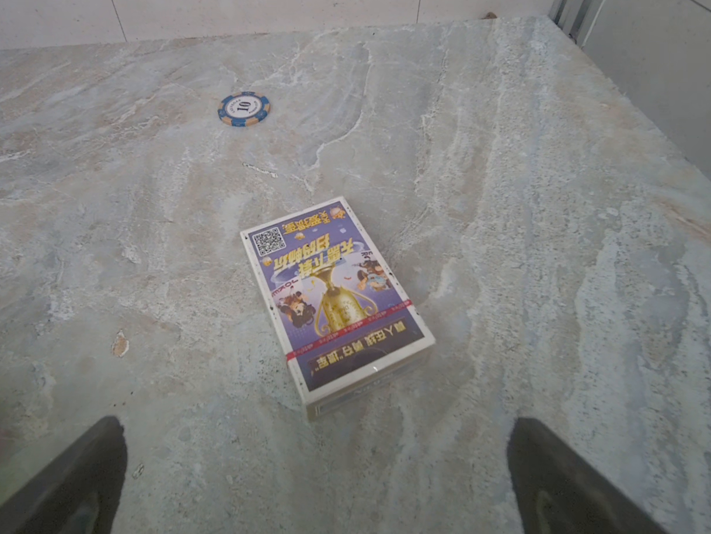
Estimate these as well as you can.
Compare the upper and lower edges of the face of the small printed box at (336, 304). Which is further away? The upper edge
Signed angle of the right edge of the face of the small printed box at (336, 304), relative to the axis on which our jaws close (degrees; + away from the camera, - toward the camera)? -2
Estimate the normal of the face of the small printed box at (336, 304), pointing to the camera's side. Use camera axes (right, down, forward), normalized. [0.05, -0.57, -0.82]
